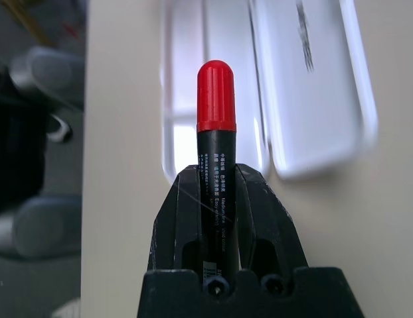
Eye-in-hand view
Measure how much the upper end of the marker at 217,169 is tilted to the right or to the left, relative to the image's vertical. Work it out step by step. Ends: upper 214,60; lower 219,281
Result: Left by 1 deg.
